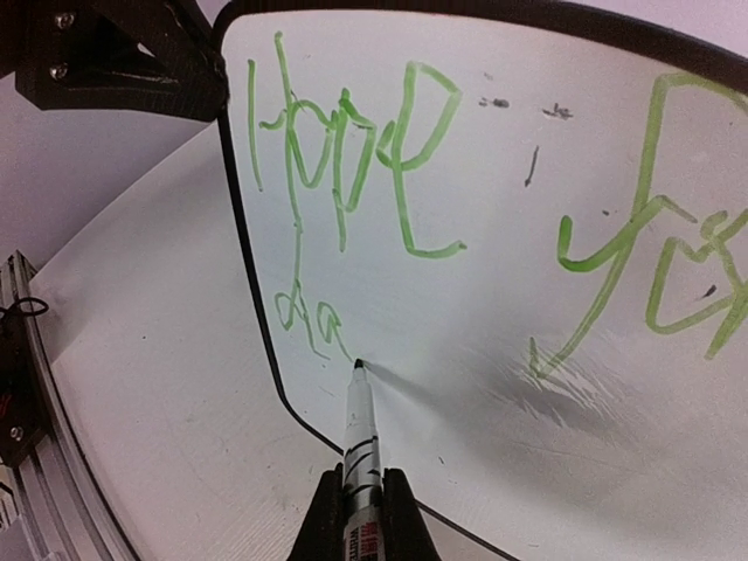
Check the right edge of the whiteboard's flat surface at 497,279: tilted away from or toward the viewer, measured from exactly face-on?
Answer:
Toward
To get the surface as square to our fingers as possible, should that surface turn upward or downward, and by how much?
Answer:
Turn it up by 12°
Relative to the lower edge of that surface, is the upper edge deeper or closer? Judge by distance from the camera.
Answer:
Closer
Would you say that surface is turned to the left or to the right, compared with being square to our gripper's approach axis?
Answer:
Left
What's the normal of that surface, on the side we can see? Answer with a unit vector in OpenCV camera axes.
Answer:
x=-0.59, y=0.50, z=-0.64
